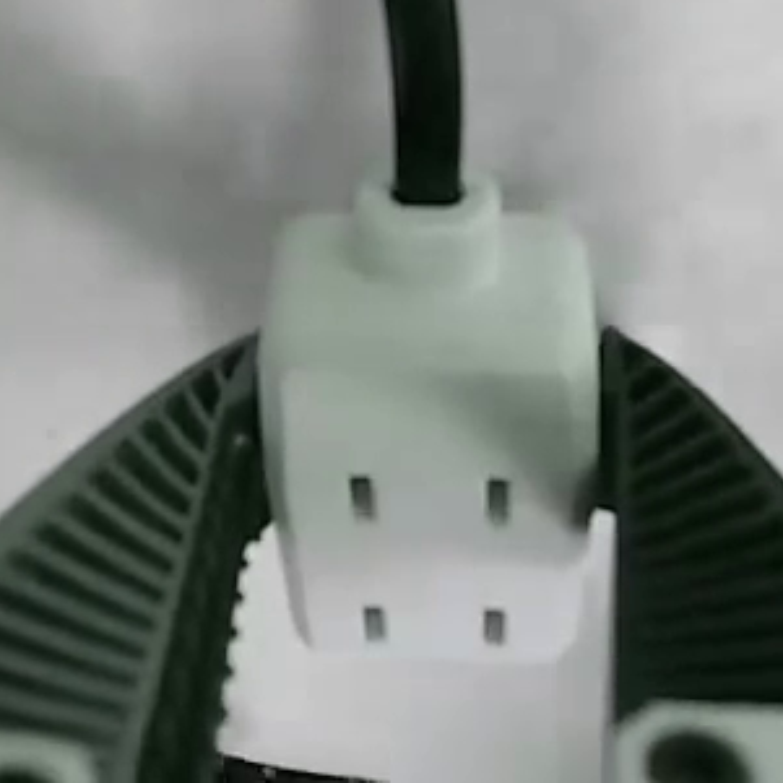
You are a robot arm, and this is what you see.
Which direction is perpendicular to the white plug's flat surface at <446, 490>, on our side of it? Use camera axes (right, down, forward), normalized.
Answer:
[-0.07, 0.70, -0.71]
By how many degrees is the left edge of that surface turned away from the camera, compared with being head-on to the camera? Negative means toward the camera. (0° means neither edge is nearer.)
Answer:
3
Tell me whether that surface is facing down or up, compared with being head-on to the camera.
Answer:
down
